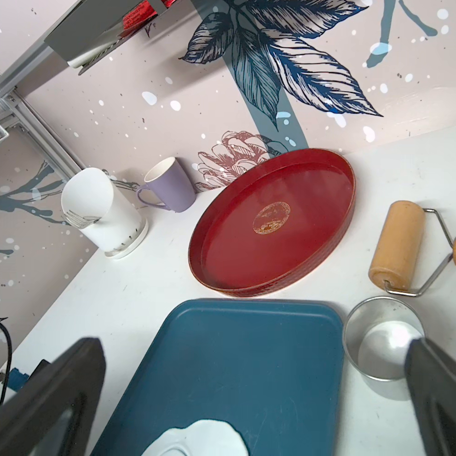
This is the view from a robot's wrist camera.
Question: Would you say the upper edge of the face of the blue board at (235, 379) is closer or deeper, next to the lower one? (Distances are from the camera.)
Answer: deeper

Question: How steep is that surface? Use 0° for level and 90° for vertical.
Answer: 1°

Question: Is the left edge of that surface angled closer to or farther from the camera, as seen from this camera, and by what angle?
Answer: farther by 34°

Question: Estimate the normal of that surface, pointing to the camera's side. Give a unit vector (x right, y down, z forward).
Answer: x=-0.50, y=-0.70, z=-0.50

